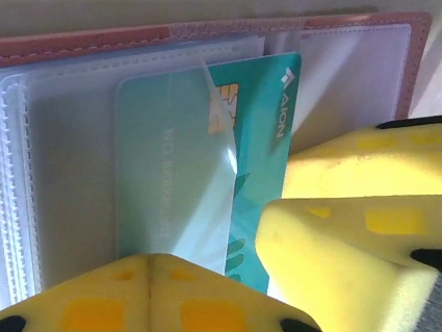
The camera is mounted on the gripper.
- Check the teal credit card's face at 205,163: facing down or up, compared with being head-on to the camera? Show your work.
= Normal (right, down, forward): x=0.66, y=0.36, z=-0.66
Result: Down.
